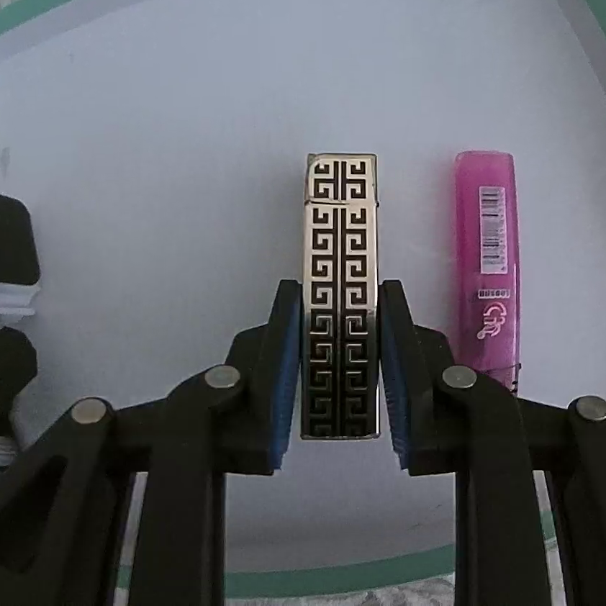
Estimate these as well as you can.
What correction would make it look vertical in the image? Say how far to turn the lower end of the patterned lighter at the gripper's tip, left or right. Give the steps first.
Ends: lower <336, 439>; upper <341, 154>
Result: Turn it 1 degree right
